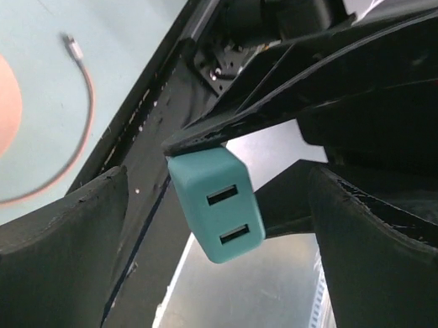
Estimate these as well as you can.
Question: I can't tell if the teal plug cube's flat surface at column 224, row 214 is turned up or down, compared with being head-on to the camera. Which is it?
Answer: Down.

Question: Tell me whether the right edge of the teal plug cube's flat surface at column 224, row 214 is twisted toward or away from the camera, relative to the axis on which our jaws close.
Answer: Away.

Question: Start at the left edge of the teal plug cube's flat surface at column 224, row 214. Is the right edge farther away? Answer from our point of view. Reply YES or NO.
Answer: YES

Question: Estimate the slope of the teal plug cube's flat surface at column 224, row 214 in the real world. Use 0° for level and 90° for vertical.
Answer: 34 degrees.

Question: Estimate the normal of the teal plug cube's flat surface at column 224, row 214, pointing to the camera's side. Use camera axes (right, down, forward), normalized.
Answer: (0.31, 0.28, -0.91)

